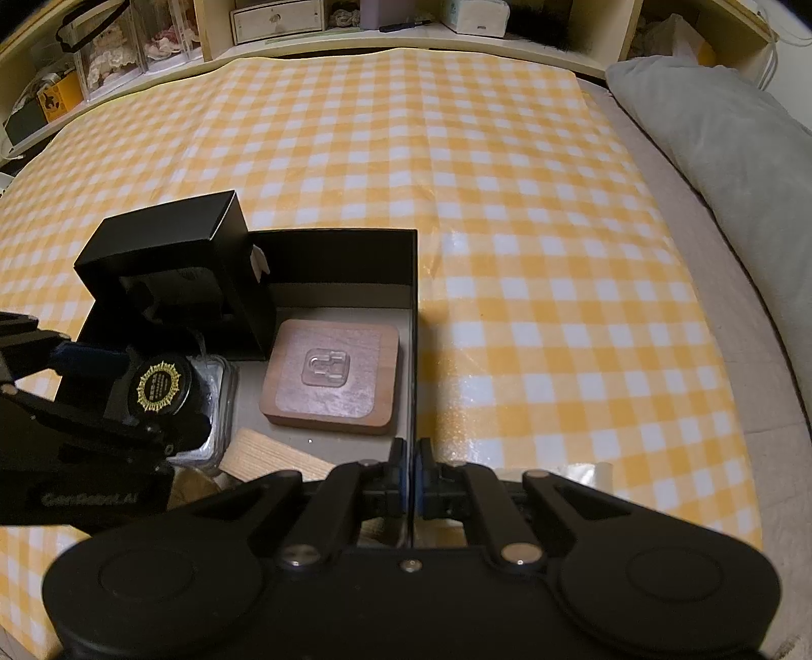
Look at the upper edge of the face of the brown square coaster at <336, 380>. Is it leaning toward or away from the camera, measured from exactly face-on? away from the camera
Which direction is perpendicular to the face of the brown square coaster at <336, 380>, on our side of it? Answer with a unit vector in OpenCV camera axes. [0.01, -0.52, -0.86]
